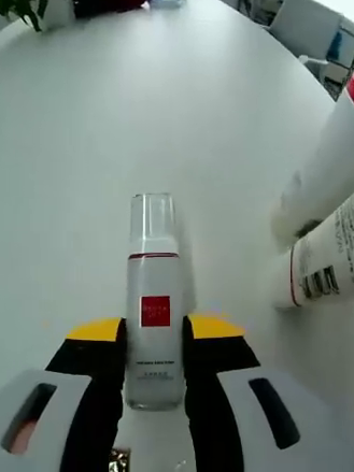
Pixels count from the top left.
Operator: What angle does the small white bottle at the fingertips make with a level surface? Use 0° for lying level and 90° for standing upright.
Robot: 5 degrees
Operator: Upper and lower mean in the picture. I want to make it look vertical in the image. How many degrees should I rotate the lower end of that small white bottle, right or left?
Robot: Turn it 1 degree left
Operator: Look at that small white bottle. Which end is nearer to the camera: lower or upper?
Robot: The lower end
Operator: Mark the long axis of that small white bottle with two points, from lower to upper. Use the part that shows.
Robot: [154, 410] and [151, 193]
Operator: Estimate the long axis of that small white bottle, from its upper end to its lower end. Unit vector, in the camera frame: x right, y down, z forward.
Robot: x=0.08, y=0.90, z=-0.44
